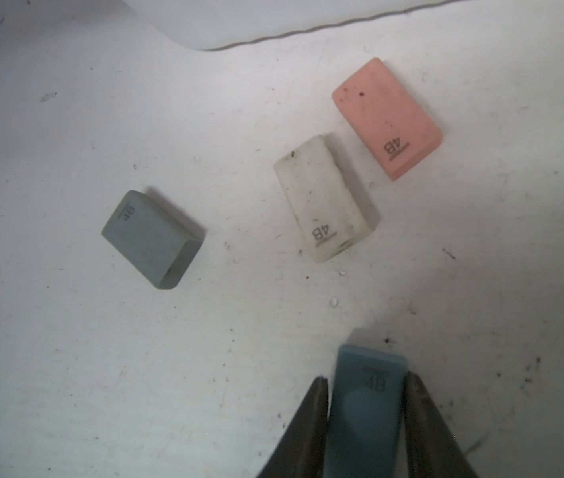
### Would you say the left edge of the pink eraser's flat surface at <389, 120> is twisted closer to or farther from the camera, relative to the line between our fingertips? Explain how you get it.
Normal (right, down, forward): x=-0.49, y=-0.14, z=-0.86
Line between the fingertips: x=0.96, y=0.01, z=-0.30
Result: farther from the camera

